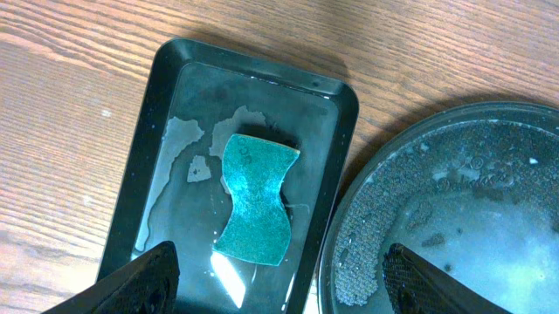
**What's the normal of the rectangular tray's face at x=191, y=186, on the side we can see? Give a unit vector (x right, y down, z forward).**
x=0.01, y=0.00, z=-1.00

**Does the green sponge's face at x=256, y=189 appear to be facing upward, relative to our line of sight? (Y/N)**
N

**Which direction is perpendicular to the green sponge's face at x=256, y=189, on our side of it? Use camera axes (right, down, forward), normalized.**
x=0.06, y=0.10, z=-0.99

